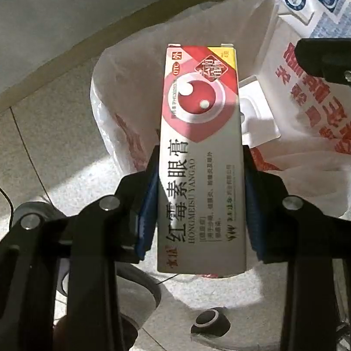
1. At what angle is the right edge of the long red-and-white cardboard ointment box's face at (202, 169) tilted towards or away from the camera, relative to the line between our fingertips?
1 deg towards
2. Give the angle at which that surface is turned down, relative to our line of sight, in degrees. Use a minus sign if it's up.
-11
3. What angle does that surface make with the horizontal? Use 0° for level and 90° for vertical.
17 deg
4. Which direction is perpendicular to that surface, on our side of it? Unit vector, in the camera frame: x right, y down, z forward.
x=-0.09, y=-0.17, z=-0.98
